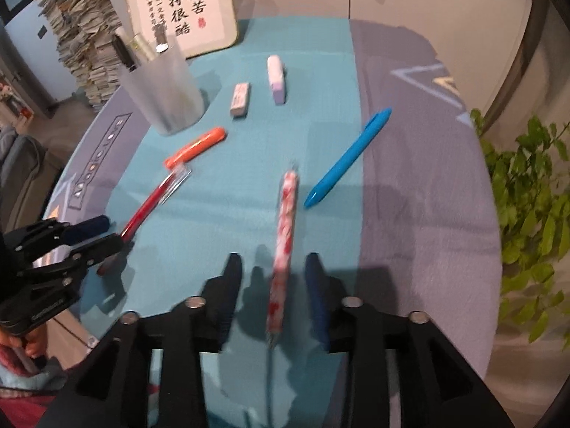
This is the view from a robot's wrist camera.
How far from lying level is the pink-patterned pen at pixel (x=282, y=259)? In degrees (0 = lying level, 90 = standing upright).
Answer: 1°
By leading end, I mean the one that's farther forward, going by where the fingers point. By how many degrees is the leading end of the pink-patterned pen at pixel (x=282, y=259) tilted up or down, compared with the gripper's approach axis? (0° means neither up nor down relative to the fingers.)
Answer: 49° up
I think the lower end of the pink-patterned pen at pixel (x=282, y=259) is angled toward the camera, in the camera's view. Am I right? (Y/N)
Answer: Y
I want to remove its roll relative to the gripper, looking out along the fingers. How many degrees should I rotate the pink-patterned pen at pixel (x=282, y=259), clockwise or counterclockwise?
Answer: turn it 8° counterclockwise
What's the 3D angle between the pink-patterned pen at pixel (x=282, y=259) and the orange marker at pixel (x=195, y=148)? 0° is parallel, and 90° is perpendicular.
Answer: 53°
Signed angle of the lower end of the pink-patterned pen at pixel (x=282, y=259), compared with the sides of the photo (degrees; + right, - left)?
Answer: -6
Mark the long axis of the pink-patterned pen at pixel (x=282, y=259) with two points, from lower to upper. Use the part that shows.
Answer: (x=271, y=347) and (x=291, y=169)
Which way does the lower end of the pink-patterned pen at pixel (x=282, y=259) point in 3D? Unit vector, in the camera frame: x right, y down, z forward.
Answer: (-0.10, 0.92, -0.38)
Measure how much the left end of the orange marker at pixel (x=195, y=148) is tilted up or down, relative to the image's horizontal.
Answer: 32° down
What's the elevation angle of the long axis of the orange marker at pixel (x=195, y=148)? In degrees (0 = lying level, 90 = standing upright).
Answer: 1°
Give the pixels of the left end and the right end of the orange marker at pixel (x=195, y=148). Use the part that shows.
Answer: (x=165, y=166) and (x=225, y=130)
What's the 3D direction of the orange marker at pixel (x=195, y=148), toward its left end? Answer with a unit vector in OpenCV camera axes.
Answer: (-0.85, 0.52, -0.11)
